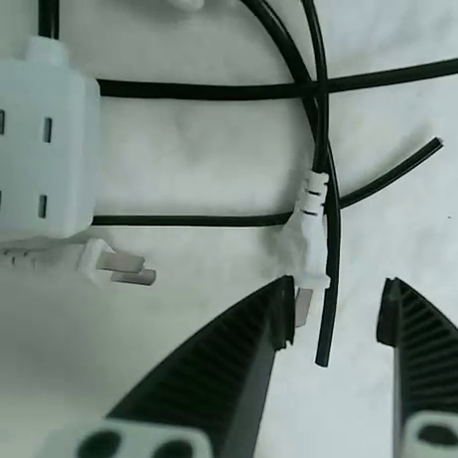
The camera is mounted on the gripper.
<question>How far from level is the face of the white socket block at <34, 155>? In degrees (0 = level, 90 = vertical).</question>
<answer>13°</answer>
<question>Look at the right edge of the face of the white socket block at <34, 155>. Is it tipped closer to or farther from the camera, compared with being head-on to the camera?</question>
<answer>closer</answer>
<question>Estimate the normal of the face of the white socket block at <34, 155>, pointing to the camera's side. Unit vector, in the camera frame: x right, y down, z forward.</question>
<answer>(-0.10, 0.15, -0.98)</answer>
